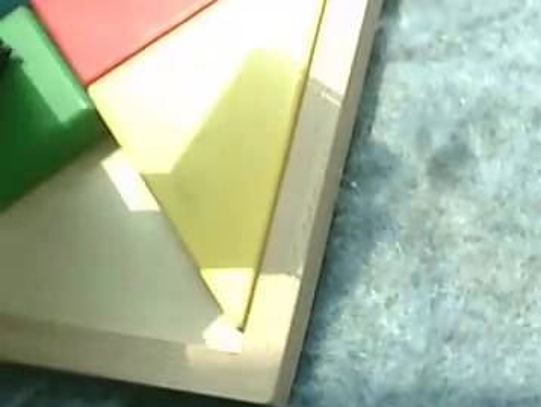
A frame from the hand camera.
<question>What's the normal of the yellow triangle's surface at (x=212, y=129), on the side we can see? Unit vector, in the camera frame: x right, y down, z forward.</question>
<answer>(-0.35, -0.38, -0.85)</answer>
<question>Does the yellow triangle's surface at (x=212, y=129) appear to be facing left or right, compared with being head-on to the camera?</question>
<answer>Left</answer>
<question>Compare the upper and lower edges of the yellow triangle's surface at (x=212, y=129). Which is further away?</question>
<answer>Upper</answer>
